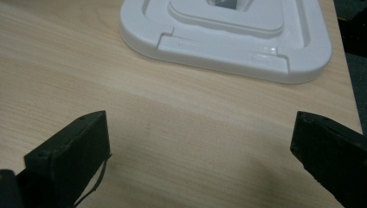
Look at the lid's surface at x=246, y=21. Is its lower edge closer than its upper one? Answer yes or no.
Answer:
yes
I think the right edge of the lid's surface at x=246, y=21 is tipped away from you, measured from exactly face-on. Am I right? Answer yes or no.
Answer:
yes
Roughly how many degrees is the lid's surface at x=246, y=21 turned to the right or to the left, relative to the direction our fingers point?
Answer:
6 degrees right
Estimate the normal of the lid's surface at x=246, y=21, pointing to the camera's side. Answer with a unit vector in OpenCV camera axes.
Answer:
x=0.08, y=-0.45, z=-0.89
